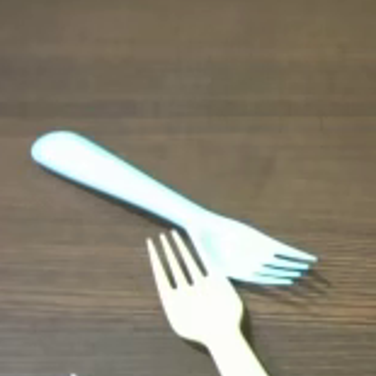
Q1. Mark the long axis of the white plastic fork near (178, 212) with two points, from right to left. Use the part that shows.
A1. (302, 283) and (41, 134)

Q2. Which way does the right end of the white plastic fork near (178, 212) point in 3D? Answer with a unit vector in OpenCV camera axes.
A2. (0.66, 0.40, -0.64)

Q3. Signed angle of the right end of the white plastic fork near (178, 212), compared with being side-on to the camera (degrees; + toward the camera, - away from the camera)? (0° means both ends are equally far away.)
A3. 41

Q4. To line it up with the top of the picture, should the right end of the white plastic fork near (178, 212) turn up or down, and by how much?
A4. Turn it up by 30 degrees.

